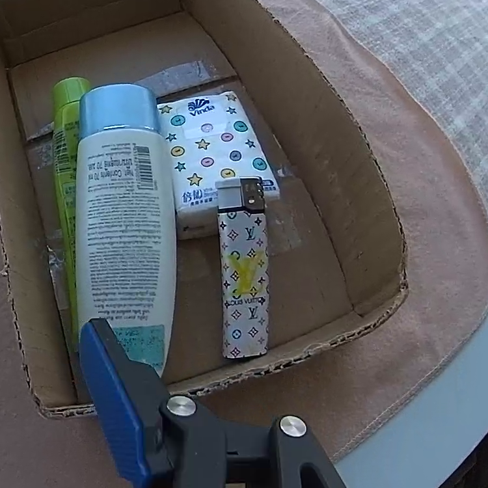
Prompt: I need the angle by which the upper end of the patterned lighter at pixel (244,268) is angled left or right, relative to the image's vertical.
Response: 2° left

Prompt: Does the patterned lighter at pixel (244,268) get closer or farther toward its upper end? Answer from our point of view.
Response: closer

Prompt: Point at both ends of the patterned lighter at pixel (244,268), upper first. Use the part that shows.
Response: (237,177) and (242,358)

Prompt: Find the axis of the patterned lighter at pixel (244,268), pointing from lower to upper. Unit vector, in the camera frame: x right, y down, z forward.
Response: (-0.07, -0.99, -0.08)

